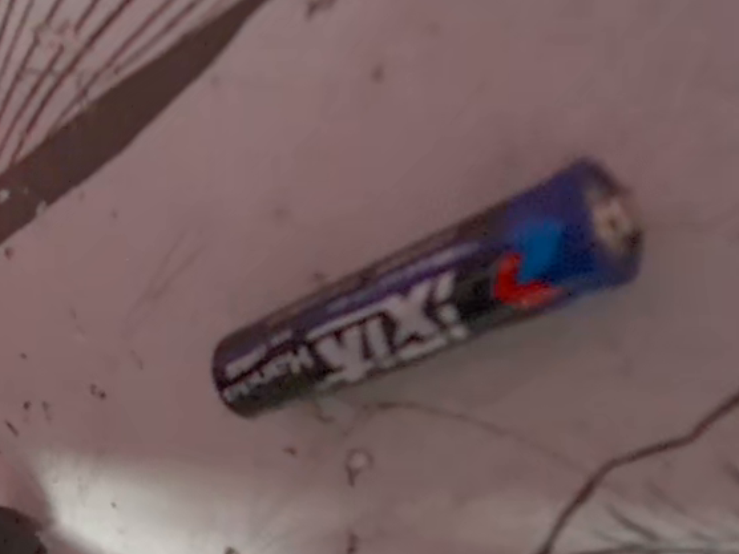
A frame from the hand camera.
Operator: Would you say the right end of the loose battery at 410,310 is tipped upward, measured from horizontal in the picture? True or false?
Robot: True.
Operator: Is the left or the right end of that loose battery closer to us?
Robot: Right.
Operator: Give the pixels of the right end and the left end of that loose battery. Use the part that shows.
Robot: 636,211 and 217,394
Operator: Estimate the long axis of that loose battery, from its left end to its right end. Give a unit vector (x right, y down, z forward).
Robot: x=0.77, y=-0.35, z=-0.53
